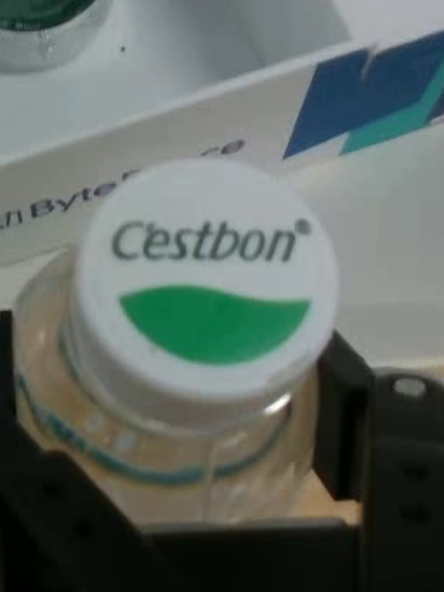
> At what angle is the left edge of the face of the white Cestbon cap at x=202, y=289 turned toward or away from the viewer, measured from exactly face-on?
toward by 8 degrees
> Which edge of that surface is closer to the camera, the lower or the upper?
lower
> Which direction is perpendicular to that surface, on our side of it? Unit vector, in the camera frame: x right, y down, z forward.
[0.14, -0.40, -0.90]
